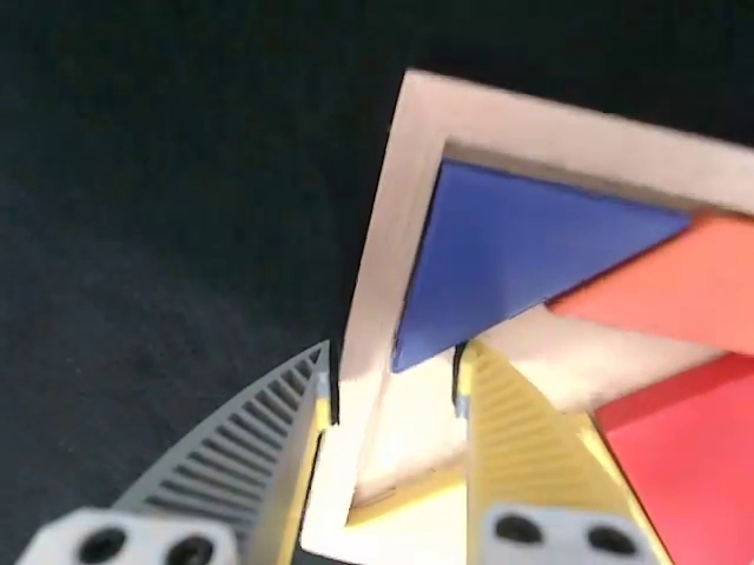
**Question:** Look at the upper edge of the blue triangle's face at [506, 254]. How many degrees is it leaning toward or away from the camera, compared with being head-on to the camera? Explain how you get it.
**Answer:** Normal (right, down, forward): [-0.08, 0.46, -0.88]
Result: 25° toward

